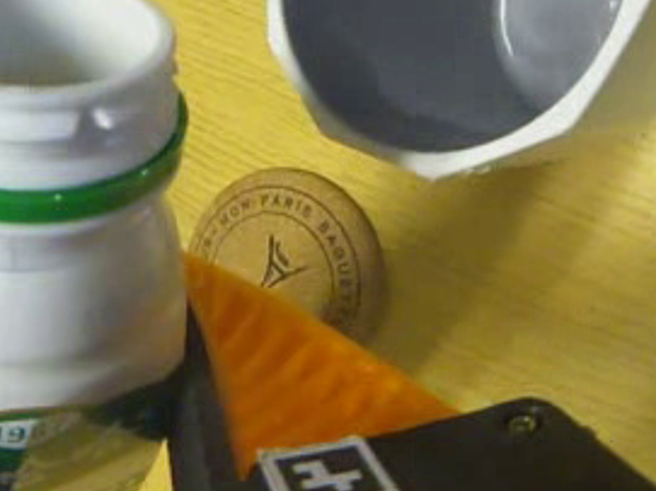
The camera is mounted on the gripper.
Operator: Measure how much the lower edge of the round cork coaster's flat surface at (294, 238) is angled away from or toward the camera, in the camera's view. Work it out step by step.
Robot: Normal (right, down, forward): [-0.58, 0.02, -0.81]
Result: 0 deg
